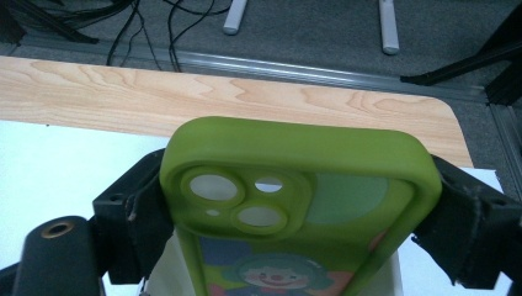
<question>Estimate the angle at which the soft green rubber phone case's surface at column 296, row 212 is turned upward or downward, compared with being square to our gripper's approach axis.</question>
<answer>21° downward.</answer>
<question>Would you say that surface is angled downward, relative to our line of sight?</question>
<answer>Yes.</answer>
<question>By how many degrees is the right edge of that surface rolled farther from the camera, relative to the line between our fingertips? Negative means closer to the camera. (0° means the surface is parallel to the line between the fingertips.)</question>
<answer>-3</answer>
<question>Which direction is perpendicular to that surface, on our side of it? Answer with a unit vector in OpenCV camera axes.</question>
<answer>x=-0.05, y=0.63, z=-0.77</answer>
